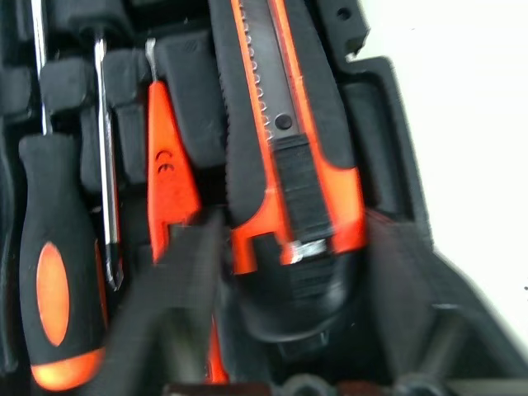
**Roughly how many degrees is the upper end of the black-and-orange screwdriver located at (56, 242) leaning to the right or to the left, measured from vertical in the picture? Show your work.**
Ends: upper (46, 103); lower (67, 389)
Result: 4 degrees to the left

